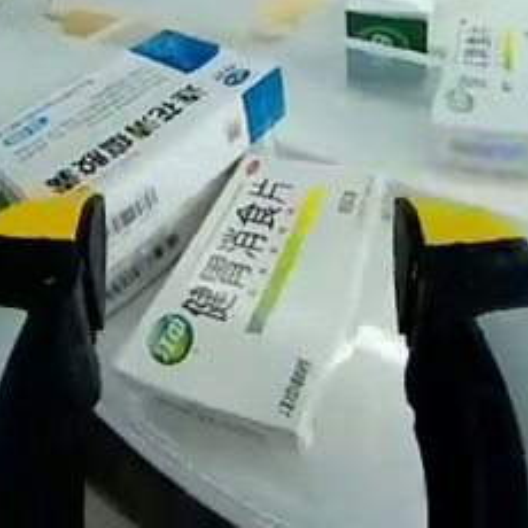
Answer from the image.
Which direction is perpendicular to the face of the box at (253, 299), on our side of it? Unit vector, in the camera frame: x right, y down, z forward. (-0.05, -0.54, -0.84)
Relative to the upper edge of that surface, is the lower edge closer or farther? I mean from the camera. Closer.
